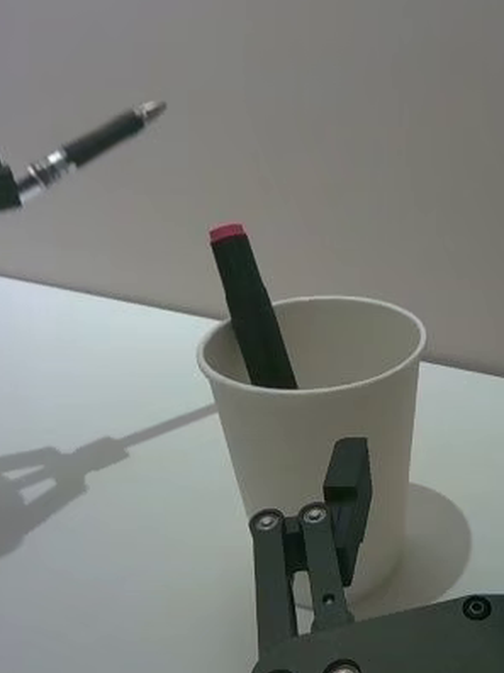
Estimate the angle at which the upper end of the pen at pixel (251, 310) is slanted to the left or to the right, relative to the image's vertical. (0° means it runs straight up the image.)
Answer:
16° left
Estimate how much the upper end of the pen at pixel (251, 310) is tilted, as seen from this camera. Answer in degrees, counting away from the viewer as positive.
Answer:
2
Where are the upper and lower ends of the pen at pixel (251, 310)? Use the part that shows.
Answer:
(226, 224) and (276, 395)
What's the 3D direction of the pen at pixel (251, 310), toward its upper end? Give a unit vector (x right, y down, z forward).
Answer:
(-0.27, -0.96, 0.00)
